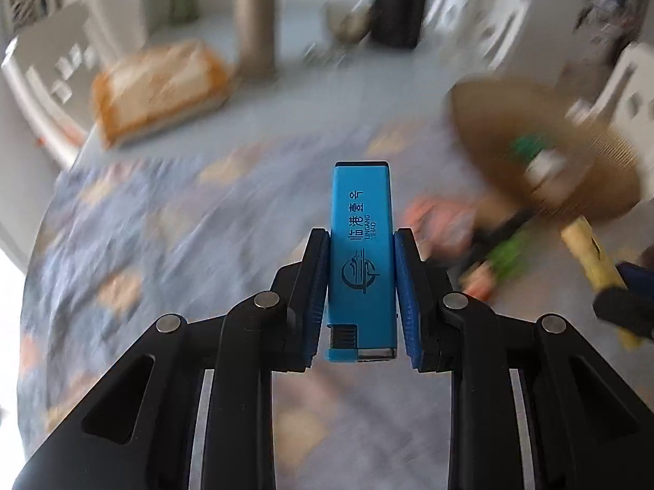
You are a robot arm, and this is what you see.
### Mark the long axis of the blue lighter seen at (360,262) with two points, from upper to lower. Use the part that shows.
(359,161) and (362,362)

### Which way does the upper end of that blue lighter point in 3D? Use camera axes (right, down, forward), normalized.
x=0.04, y=-0.92, z=0.40

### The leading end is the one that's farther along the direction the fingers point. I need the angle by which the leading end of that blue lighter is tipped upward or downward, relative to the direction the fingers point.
up by 35°

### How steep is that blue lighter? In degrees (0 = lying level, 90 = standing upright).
12°

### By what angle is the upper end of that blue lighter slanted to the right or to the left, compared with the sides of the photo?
left by 1°

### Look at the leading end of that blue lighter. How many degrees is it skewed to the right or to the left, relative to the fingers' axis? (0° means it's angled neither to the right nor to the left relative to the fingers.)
0°

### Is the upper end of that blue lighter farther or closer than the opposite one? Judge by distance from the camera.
farther

